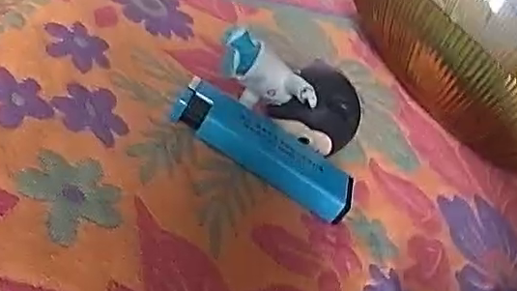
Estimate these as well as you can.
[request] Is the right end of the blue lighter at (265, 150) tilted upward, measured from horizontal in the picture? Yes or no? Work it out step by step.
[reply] Ends: right (349, 208); left (179, 95)
Result: No
